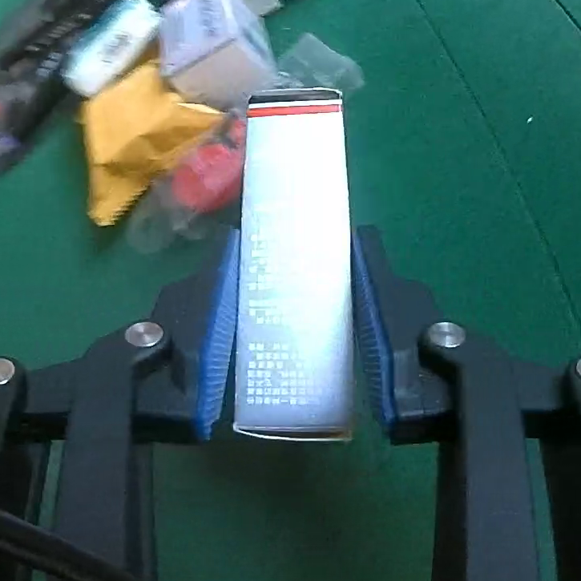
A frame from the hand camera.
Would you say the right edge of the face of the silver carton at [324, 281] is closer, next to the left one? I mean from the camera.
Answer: Yes.
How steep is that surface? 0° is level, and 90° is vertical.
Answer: 14°.
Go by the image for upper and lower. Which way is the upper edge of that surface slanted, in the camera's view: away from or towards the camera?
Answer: Away from the camera.
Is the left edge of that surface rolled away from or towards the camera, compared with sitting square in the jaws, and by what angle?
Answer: 12° away from the camera.
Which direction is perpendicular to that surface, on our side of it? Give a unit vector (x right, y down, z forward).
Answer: [-0.21, -0.19, -0.96]
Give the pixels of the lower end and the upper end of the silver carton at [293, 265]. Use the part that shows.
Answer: [291, 441] and [295, 87]
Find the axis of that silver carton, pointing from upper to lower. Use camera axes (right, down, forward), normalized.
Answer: [-0.01, 0.98, -0.19]
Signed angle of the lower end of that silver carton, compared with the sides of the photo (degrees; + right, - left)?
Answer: -1
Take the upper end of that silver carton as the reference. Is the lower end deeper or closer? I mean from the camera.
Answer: Closer.
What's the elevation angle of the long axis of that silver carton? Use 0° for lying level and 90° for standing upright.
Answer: 3°.
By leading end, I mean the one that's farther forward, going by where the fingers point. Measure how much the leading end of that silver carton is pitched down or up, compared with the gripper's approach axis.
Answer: 45° up.
